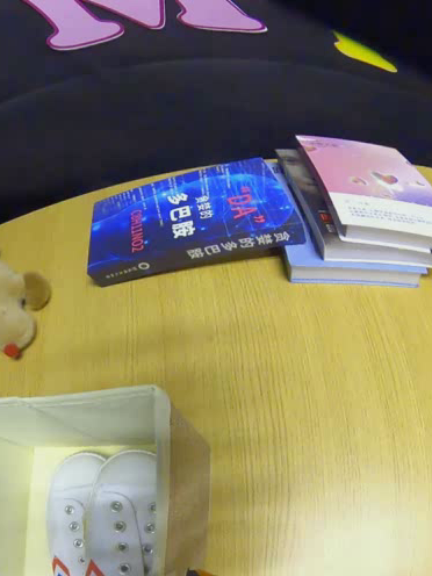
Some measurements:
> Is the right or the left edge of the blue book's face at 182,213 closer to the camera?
right
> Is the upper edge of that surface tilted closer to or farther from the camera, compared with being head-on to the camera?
farther
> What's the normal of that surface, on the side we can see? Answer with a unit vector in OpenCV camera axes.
[-0.28, -0.55, -0.78]
